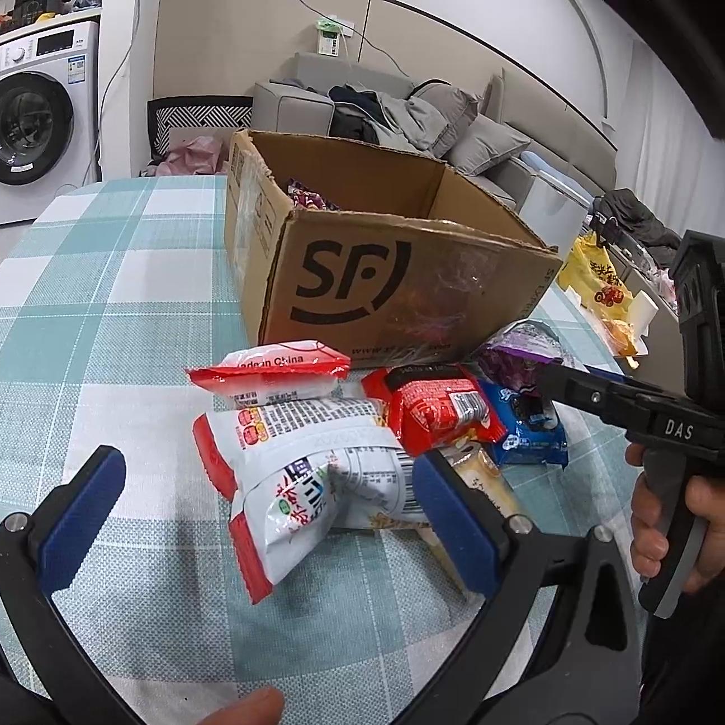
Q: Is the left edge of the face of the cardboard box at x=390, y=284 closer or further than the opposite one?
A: Closer.
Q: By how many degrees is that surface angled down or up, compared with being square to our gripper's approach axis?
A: Down by 34 degrees.
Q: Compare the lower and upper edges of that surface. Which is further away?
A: Lower.
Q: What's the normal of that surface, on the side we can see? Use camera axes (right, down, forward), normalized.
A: x=0.33, y=0.77, z=-0.55
